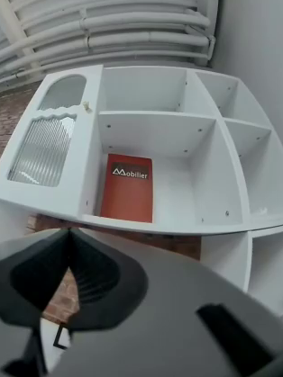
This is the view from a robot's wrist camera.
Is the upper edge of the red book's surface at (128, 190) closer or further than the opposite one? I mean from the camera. further
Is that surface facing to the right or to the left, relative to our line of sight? right
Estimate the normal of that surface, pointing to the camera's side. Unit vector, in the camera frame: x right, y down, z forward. x=0.31, y=-0.28, z=-0.91
